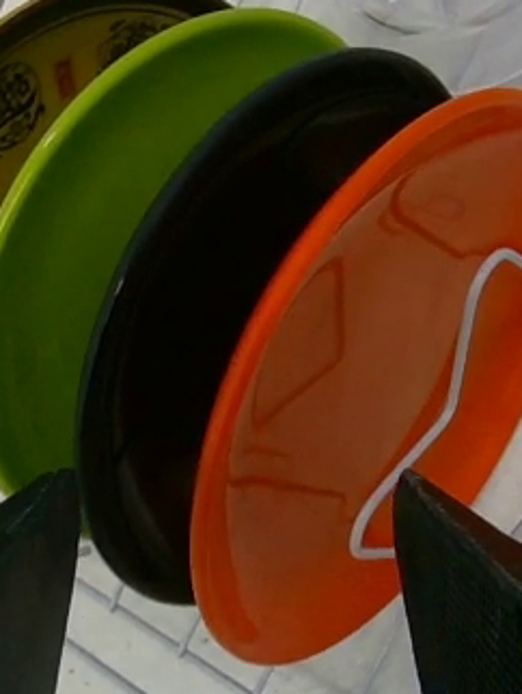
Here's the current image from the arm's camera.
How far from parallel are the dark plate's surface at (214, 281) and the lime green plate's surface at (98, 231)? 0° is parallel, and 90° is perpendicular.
5°

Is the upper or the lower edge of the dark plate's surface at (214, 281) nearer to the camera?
the upper edge

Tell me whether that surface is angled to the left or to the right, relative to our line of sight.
to the right

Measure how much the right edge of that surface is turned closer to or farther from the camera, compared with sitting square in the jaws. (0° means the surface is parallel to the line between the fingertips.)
42° farther from the camera

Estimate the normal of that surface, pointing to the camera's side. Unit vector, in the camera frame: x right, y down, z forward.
(0.68, 0.36, -0.64)

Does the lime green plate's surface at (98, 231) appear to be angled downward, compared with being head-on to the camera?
yes

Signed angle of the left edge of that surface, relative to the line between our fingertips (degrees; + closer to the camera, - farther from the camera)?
44

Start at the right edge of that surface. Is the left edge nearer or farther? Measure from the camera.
nearer

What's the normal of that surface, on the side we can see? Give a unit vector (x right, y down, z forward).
(0.71, 0.40, -0.58)

